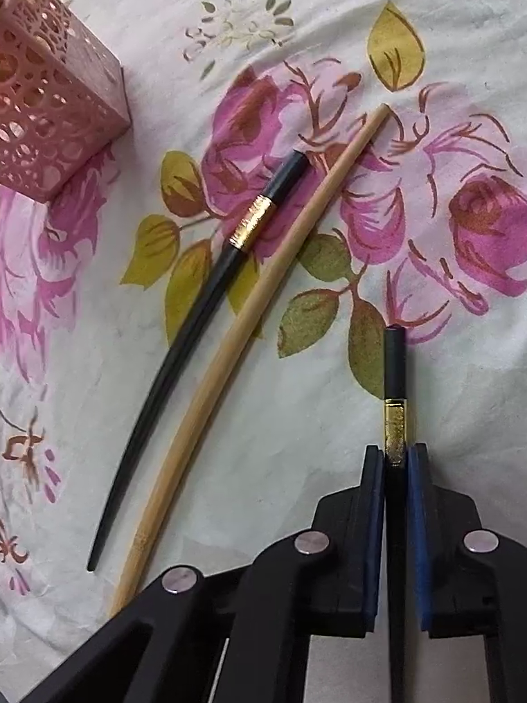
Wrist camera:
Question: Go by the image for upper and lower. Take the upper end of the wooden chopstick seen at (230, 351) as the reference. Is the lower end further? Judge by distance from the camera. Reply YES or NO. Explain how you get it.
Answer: Ends: lower (118, 618); upper (387, 105)
Axis, upper to lower (right, down, forward): x=-0.48, y=0.87, z=0.13
Result: YES

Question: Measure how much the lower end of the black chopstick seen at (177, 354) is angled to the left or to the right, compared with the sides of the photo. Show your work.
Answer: Ends: lower (90, 571); upper (302, 154)
Result: 27° left

